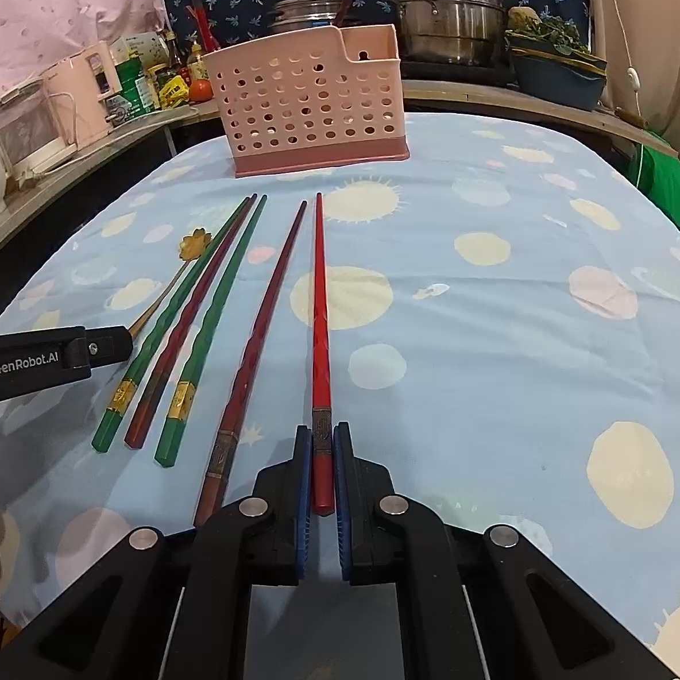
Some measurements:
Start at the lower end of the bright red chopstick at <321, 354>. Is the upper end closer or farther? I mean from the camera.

Farther

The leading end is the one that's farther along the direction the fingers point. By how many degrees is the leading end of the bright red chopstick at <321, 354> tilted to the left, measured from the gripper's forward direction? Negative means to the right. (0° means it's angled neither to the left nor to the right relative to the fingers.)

1

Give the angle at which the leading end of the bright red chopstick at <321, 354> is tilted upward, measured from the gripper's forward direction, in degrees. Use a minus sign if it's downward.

31

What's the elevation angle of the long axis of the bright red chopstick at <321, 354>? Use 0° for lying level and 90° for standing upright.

3 degrees

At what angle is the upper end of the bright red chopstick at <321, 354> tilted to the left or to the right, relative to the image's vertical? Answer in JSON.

{"direction": "left", "degrees": 1}

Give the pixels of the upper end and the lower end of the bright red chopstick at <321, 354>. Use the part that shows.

<318, 193> and <323, 515>

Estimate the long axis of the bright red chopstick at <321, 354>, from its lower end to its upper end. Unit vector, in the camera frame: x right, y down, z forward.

(-0.05, -0.69, 0.72)

